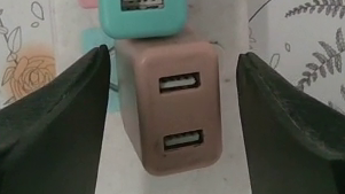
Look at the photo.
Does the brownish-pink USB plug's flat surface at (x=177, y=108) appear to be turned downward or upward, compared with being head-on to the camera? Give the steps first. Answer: Normal (right, down, forward): x=0.15, y=0.34, z=-0.93
Result: Down.
